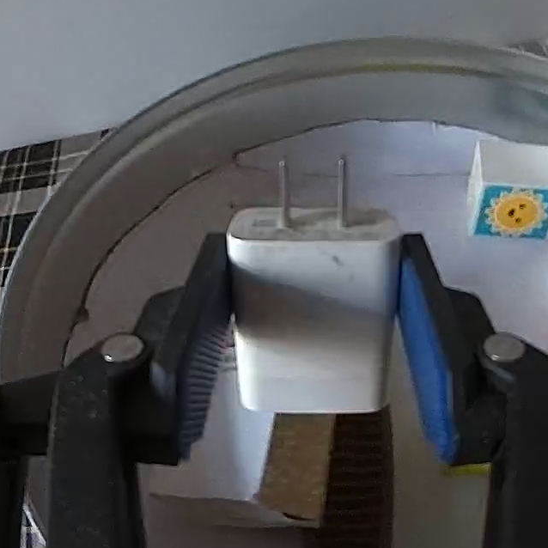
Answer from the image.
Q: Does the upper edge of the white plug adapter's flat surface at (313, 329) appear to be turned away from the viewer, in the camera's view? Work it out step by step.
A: Normal (right, down, forward): [-0.09, 0.52, -0.85]
Result: Nope
